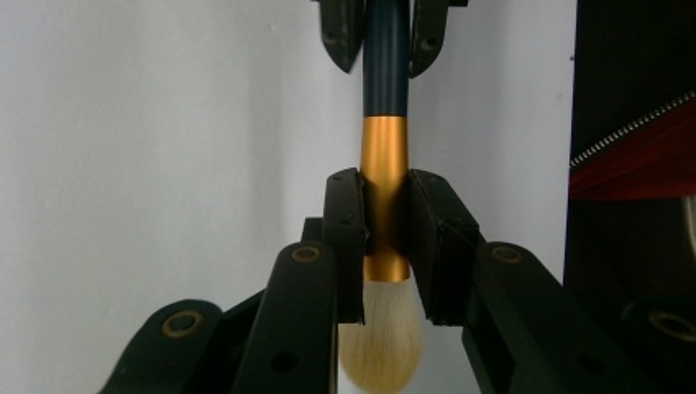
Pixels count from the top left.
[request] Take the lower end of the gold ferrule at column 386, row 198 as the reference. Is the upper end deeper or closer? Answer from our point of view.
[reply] Closer.
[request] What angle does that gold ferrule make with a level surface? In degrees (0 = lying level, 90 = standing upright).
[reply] 3 degrees.
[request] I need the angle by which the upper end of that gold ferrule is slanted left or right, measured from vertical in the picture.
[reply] 1 degree left.
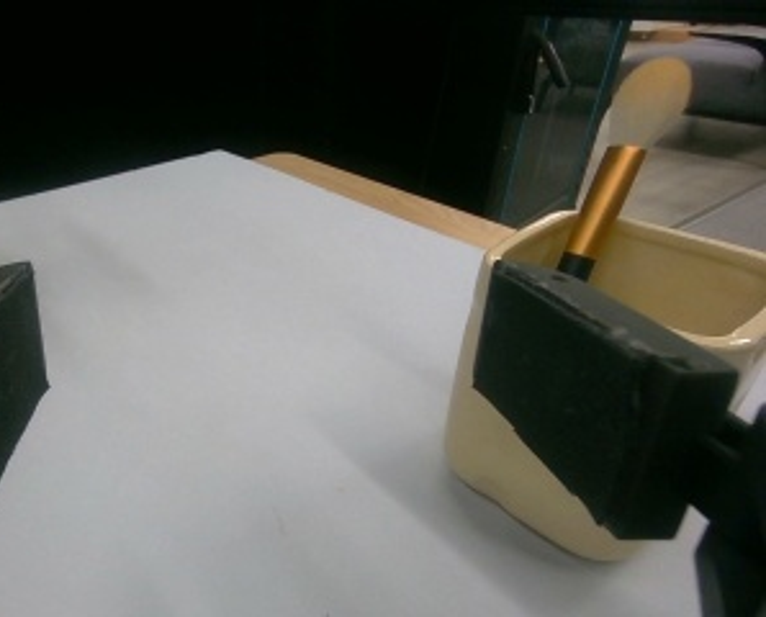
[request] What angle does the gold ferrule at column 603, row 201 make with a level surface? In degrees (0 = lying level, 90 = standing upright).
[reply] 62 degrees.
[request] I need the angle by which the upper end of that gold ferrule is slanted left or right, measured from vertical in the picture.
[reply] 25 degrees right.
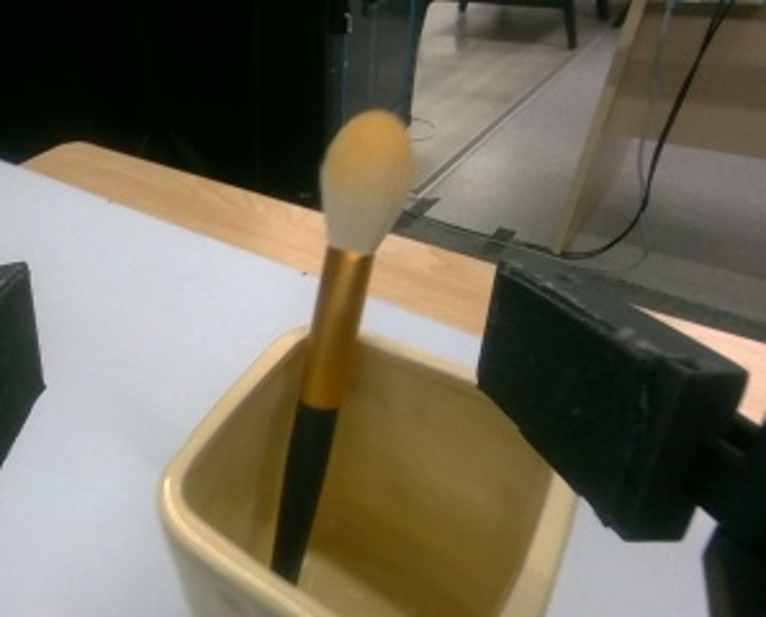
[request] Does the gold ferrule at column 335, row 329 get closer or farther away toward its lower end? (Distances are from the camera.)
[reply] Farther away.
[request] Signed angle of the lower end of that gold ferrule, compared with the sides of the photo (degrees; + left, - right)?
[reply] 10
